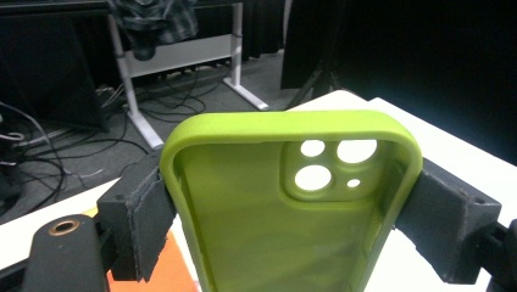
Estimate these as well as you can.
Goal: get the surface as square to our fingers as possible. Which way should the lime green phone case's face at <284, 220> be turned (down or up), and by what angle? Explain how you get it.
Normal (right, down, forward): (0.02, 0.49, -0.87)
Fingers: (0.00, -0.30, 0.95)
Result: turn it 12 degrees up
